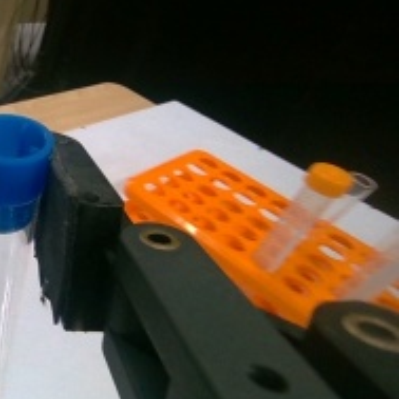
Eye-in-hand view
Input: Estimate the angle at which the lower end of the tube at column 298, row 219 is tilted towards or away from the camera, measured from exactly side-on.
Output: away from the camera by 32 deg
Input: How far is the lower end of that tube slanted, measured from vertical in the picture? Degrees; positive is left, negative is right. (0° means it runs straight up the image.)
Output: 38
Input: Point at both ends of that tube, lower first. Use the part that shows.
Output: column 260, row 267 and column 338, row 168
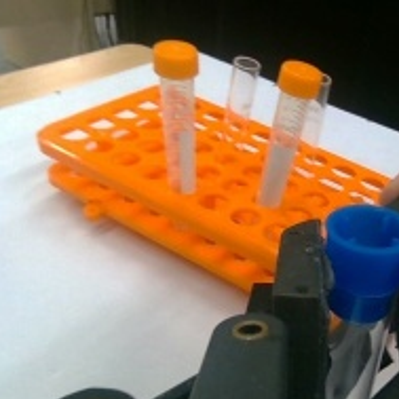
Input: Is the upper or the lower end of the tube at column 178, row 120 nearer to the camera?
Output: the upper end
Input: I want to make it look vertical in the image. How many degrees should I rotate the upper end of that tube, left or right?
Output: turn it right by 3 deg
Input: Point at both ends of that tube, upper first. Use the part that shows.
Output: column 174, row 40 and column 182, row 193
